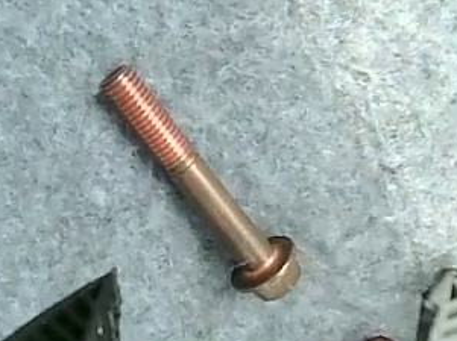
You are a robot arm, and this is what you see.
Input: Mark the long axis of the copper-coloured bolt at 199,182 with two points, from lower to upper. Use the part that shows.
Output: 286,293 and 112,72
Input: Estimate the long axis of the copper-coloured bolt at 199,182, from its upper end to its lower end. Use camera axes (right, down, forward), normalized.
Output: x=0.57, y=0.75, z=0.35
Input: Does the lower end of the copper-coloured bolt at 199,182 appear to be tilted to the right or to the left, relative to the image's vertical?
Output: To the right
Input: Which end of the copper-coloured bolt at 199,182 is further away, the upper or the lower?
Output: The lower end
